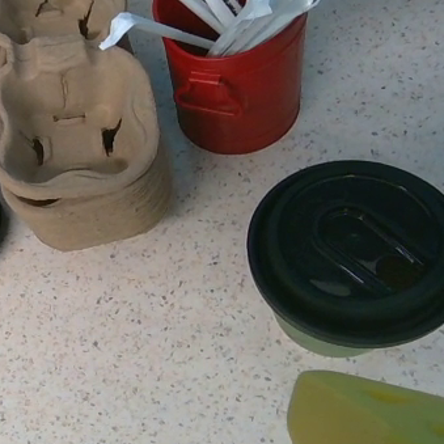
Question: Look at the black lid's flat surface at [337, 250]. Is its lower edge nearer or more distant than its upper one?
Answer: nearer

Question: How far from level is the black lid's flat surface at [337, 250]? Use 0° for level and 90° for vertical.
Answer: 2 deg

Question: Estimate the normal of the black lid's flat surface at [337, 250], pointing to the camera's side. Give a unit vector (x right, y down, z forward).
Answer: [-0.03, -0.40, -0.92]

